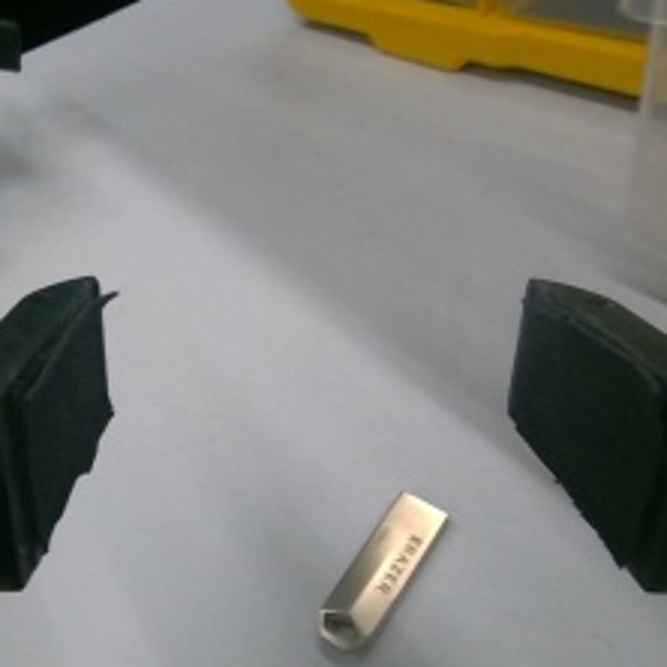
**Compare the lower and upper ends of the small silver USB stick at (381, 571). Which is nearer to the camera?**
lower

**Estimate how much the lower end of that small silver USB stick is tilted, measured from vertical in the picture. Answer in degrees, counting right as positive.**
-35

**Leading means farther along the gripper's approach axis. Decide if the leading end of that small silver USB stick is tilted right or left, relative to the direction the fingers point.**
right

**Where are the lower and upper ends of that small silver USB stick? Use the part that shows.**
(330, 644) and (430, 501)

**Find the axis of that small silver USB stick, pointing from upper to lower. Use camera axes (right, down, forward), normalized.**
(-0.59, 0.64, -0.50)

